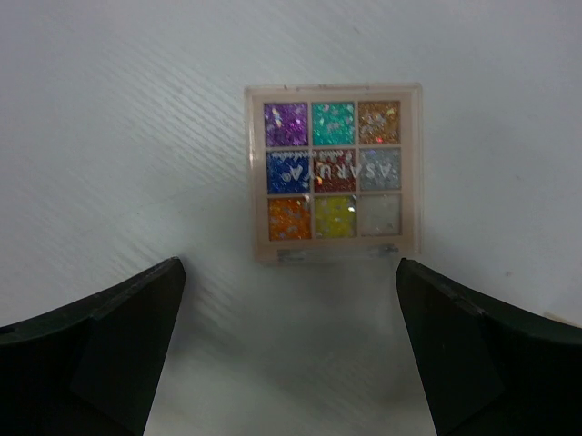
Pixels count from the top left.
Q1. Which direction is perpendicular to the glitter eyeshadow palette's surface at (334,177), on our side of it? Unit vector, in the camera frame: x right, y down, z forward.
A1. [0.09, 0.08, -0.99]

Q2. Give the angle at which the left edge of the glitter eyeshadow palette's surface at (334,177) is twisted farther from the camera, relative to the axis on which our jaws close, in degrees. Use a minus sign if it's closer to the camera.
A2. -5

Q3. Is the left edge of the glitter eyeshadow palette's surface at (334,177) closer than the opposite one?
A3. Yes.

